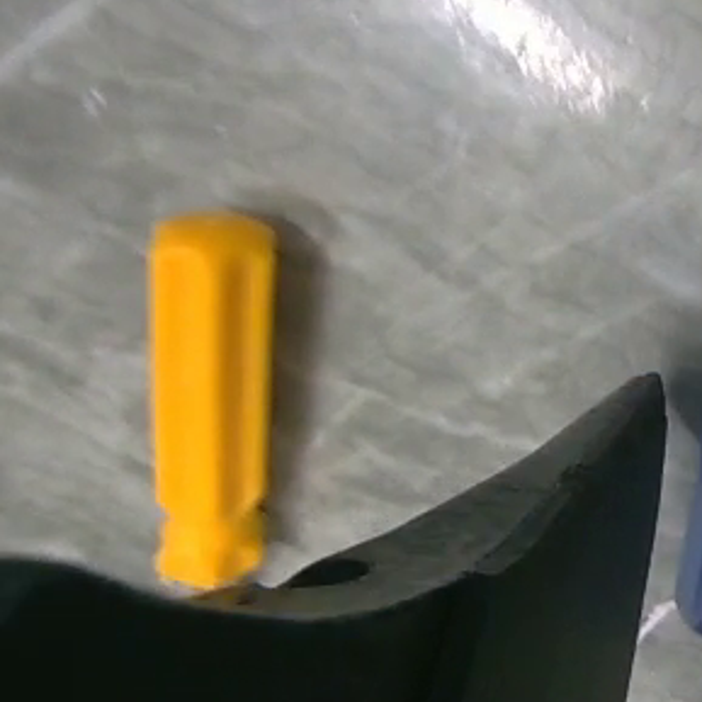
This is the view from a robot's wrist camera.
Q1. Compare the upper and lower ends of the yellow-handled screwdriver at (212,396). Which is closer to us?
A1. Upper

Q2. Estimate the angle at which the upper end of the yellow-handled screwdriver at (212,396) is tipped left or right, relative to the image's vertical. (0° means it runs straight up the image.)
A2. 2° left

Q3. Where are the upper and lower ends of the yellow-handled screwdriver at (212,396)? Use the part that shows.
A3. (207,212) and (218,585)

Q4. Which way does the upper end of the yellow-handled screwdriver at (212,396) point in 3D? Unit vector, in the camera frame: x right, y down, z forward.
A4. [0.02, -0.84, -0.53]

